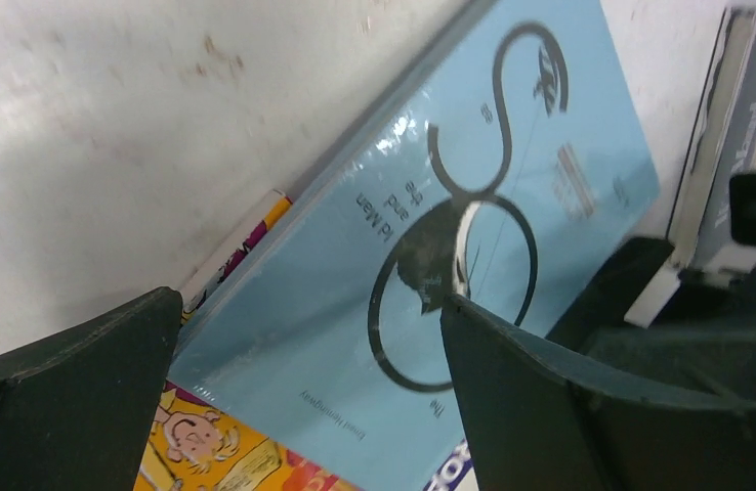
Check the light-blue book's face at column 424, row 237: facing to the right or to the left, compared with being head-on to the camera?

right

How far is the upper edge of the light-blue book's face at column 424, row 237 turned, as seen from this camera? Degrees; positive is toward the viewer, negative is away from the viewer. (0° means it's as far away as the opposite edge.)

16

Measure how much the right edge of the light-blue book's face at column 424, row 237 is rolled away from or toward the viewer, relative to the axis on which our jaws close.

27 deg away

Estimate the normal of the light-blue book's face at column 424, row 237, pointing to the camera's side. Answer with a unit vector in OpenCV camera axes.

[0.54, 0.23, -0.81]

